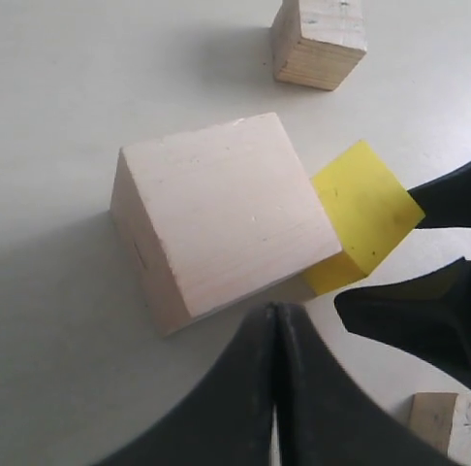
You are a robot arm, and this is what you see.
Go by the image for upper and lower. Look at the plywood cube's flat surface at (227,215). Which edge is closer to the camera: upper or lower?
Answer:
lower
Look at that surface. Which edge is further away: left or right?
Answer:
right
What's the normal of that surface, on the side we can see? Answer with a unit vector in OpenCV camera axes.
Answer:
[0.29, -0.29, -0.91]
